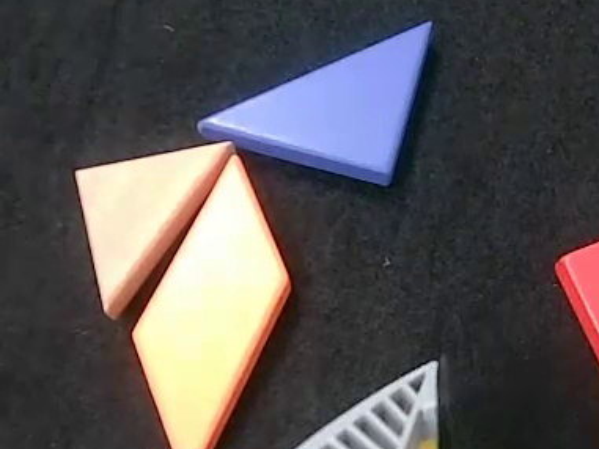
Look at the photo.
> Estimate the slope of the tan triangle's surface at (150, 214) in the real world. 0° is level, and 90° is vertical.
0°
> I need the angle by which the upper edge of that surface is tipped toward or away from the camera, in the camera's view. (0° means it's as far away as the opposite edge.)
24° away from the camera
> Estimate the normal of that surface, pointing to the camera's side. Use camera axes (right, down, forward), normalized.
x=-0.06, y=-0.39, z=-0.92
